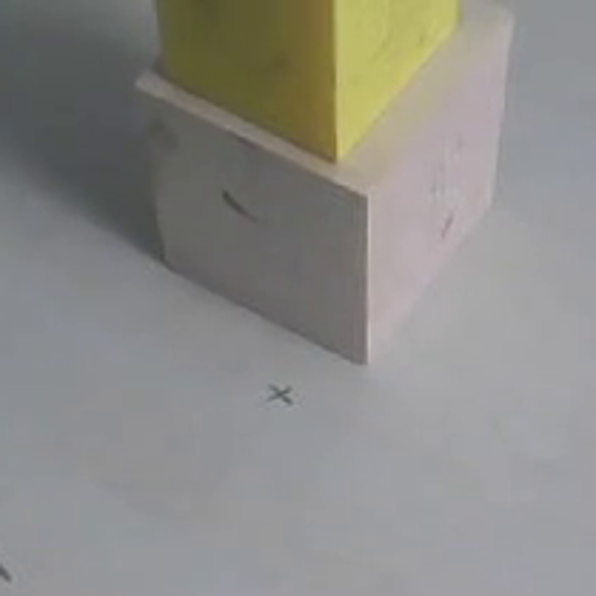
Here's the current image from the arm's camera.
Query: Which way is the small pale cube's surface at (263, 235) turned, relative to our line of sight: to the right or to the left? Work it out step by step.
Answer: Normal (right, down, forward): [-0.55, 0.66, -0.51]
Result: Left.
